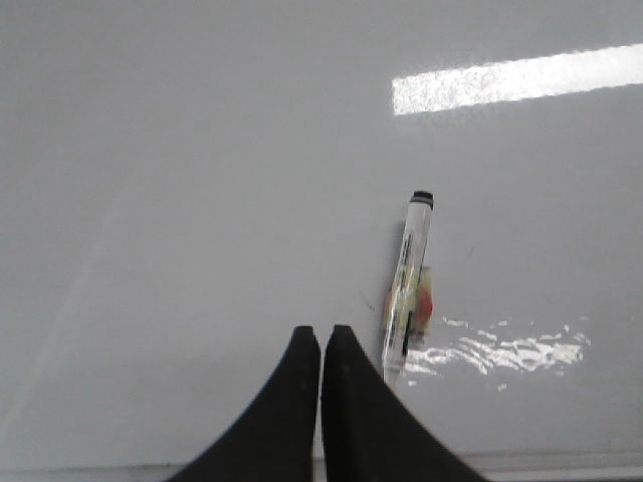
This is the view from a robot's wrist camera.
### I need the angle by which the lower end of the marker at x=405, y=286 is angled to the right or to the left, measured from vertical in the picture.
Left by 10°.

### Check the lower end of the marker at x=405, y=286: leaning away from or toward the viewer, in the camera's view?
Toward.

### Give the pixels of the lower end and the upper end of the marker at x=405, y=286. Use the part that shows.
x=387, y=385 and x=422, y=191

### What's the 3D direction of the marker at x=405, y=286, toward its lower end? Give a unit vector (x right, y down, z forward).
[-0.24, 0.87, -0.42]

